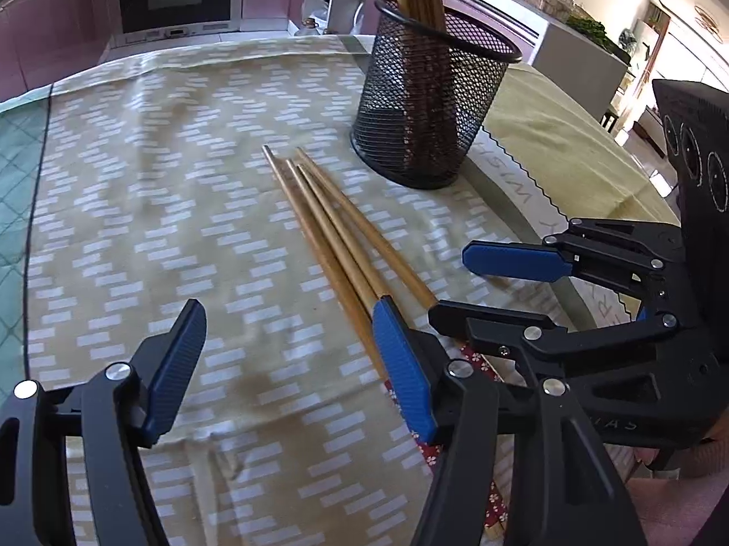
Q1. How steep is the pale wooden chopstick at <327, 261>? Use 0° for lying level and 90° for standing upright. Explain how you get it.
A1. Ends: upper <264, 145>; lower <389, 377>
Axis, lower to upper (right, down, forward): (-0.47, -0.80, 0.36)
Up: (0.27, -0.49, -0.83)
Result: 2°.

